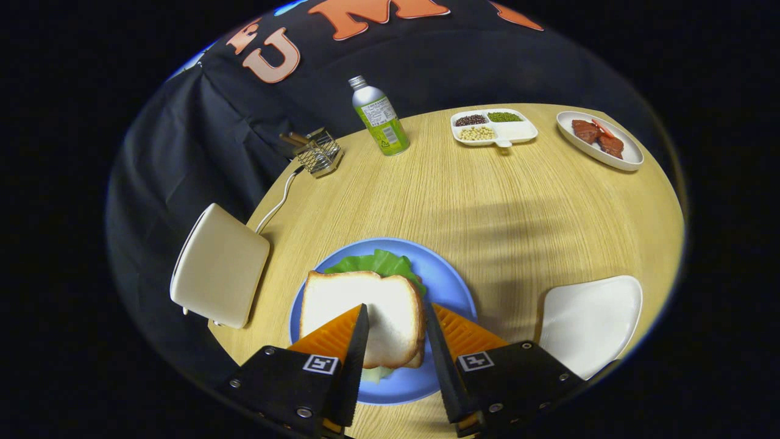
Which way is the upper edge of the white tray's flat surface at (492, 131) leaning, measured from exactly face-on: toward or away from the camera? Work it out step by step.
Normal (right, down, forward): (-0.44, -0.55, -0.71)
Result: away
